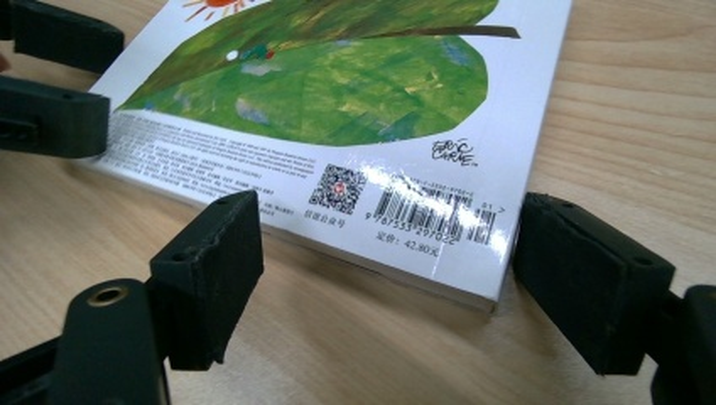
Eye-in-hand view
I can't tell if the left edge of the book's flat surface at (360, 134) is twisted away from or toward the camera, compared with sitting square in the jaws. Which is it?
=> away from the camera
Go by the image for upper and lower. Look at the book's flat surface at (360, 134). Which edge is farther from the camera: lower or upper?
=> the upper edge
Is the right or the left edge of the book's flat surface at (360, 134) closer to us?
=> the right edge
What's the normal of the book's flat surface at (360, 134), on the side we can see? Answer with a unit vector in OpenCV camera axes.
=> (-0.19, -0.44, -0.88)
